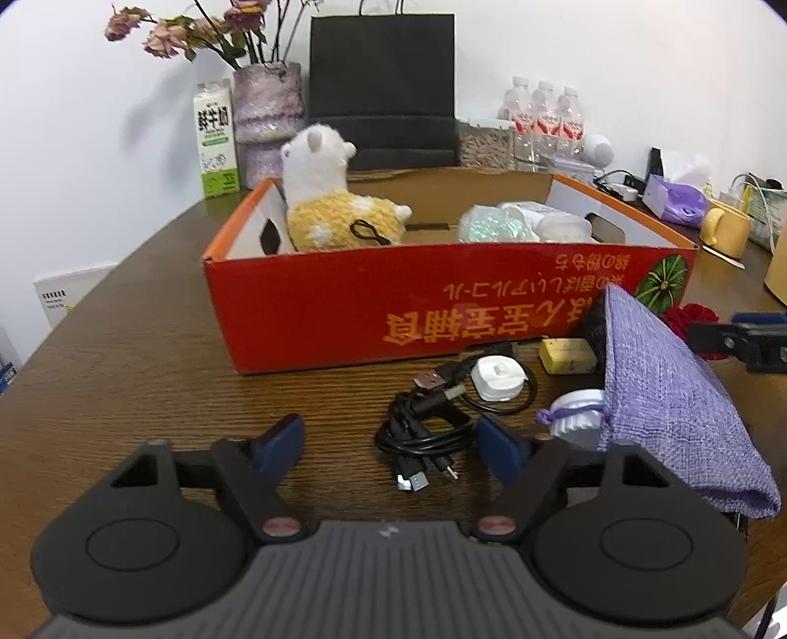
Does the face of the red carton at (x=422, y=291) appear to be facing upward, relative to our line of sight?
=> nope
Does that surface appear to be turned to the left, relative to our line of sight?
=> nope
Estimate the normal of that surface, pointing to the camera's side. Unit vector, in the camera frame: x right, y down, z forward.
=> x=0.16, y=0.58, z=-0.80
